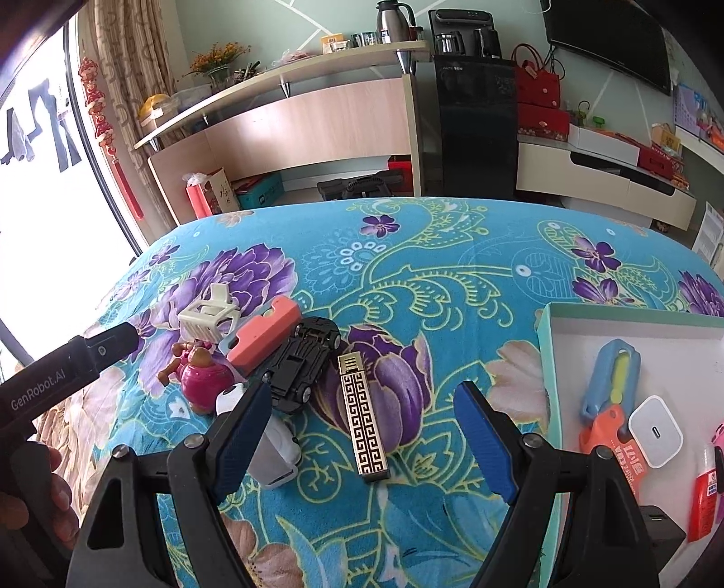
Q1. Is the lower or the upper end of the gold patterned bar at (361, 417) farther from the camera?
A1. upper

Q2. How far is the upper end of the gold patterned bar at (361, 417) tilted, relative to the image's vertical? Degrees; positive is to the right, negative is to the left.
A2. -12

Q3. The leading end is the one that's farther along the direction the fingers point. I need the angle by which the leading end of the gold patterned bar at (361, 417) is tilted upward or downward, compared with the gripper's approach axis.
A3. 28° up

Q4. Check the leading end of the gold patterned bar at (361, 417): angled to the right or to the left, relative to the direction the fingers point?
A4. left

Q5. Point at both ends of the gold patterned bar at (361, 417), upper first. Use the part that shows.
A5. (347, 353) and (375, 481)

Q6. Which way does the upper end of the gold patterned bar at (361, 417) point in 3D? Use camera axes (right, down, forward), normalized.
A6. (-0.19, -0.62, 0.76)

